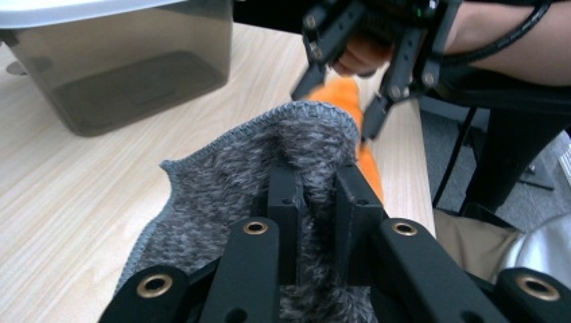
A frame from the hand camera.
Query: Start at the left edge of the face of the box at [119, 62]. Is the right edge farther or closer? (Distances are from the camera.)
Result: farther
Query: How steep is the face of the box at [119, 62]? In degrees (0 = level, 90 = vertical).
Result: 85°
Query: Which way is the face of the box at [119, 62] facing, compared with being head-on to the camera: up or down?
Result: down
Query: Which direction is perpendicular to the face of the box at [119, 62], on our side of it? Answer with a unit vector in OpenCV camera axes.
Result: x=0.65, y=0.64, z=-0.41
